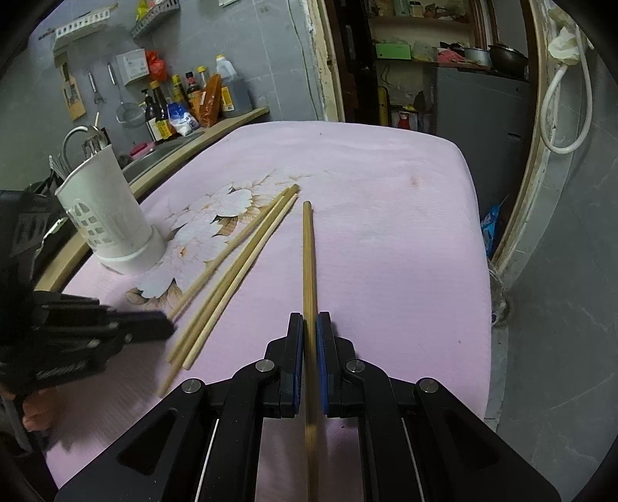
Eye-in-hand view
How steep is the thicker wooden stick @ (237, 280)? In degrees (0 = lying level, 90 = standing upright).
2°
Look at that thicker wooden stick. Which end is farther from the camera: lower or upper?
upper
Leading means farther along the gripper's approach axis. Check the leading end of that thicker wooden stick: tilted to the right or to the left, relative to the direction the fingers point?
right
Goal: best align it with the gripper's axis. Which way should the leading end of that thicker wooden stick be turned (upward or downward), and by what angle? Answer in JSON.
{"turn": "down", "degrees": 35}
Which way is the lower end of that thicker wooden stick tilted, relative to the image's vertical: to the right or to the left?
left
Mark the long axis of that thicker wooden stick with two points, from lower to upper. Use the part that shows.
(184, 369) and (296, 194)
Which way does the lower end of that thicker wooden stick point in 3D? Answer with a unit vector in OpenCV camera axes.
[-0.35, 0.70, -0.63]
